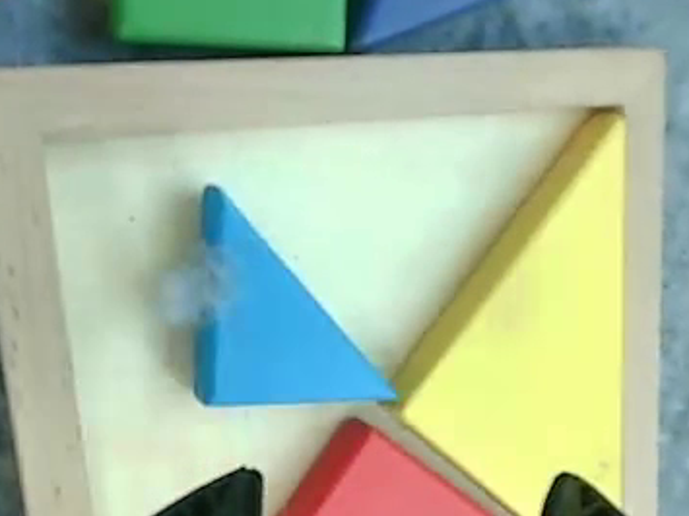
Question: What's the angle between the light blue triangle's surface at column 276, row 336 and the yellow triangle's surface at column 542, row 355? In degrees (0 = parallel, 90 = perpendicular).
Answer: 1 degree

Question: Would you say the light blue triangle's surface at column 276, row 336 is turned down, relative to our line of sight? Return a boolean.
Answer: true

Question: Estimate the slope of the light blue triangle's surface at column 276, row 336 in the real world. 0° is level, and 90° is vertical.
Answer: 1 degree

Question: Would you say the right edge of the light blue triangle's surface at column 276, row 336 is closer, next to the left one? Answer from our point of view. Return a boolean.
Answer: false

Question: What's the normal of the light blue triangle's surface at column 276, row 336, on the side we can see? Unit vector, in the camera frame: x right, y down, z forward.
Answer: [0.44, 0.09, -0.90]

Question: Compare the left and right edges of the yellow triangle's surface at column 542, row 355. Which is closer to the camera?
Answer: the left edge

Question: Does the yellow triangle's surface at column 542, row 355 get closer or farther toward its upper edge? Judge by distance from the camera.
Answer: closer

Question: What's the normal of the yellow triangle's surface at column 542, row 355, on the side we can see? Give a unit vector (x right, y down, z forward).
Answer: [0.45, 0.11, -0.89]

